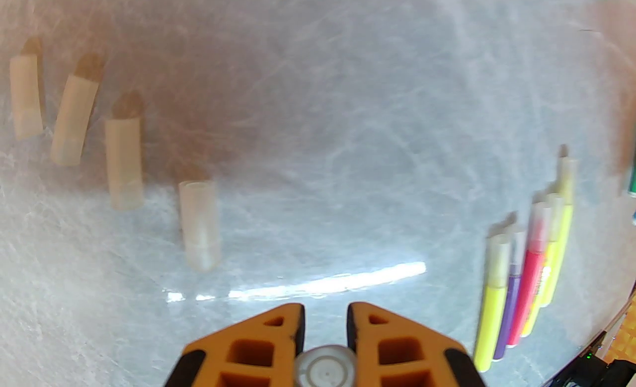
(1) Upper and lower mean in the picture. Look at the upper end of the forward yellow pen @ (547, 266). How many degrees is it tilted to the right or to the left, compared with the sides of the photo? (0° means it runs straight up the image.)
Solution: To the right by 13°
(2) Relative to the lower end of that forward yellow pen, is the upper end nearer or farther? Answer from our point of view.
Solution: Nearer
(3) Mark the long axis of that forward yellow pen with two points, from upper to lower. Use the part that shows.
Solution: (560, 193) and (525, 337)
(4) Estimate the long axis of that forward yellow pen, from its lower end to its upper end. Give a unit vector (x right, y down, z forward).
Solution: x=-0.07, y=-0.95, z=-0.29
